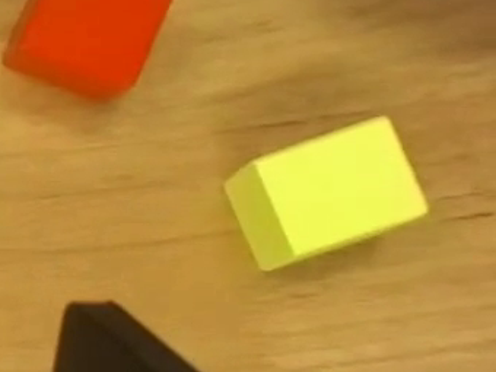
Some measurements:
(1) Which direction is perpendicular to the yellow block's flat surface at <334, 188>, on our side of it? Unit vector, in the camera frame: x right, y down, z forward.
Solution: x=0.35, y=-0.02, z=-0.94
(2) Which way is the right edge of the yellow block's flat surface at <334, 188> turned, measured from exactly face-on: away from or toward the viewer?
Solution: Away from the viewer.
